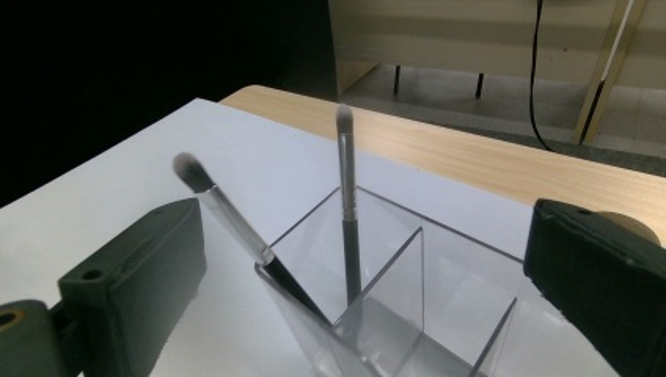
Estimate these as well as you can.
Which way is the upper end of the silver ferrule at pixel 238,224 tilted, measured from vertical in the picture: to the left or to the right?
Left
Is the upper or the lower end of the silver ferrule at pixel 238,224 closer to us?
Upper
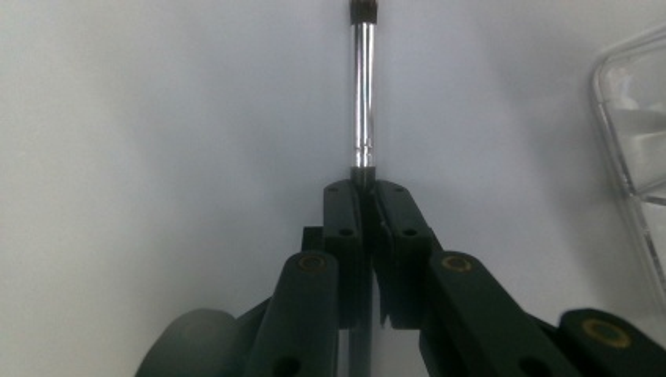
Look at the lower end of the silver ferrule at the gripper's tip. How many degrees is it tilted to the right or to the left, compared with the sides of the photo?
0 degrees
